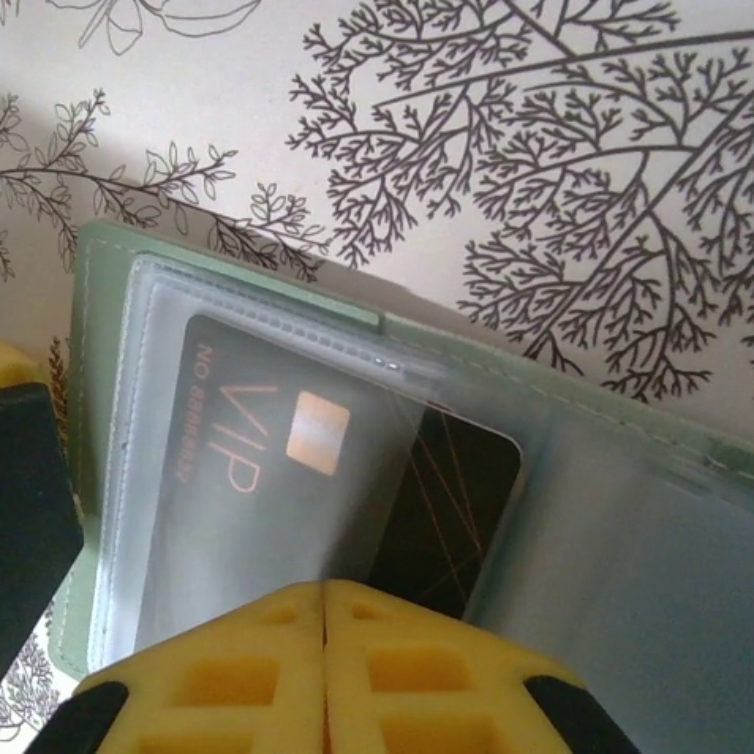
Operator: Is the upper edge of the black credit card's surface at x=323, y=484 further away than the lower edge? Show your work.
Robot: Normal (right, down, forward): [-0.43, 0.18, -0.88]
Result: no
